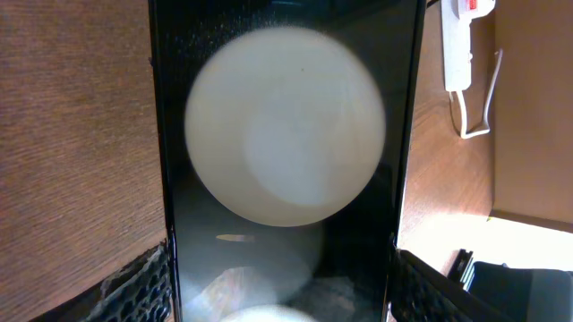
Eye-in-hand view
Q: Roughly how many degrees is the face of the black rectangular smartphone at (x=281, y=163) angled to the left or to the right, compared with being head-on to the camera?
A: 3° right
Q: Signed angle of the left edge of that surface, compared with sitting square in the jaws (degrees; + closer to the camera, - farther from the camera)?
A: 4
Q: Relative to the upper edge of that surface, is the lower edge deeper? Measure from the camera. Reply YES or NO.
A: YES
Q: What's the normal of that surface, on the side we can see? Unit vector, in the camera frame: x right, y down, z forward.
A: [0.07, 0.21, -0.98]
